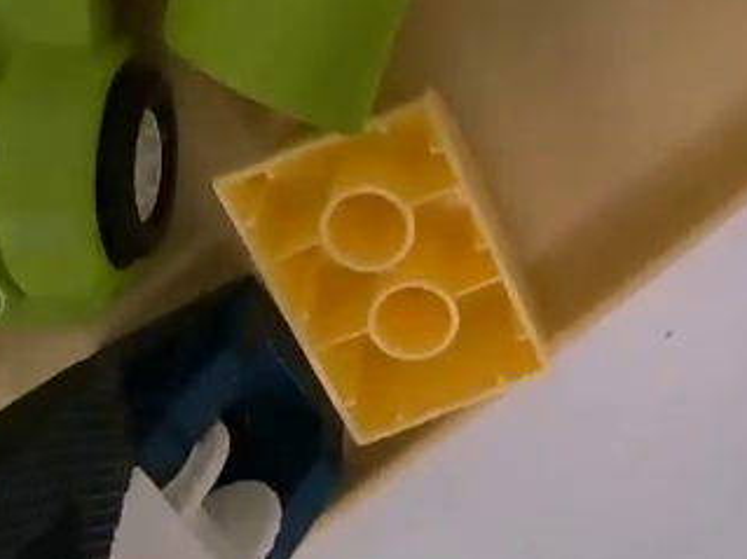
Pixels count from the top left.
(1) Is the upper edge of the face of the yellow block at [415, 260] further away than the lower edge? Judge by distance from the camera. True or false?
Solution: false
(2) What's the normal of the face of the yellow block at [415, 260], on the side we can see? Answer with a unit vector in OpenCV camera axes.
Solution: (-0.11, 0.48, -0.87)
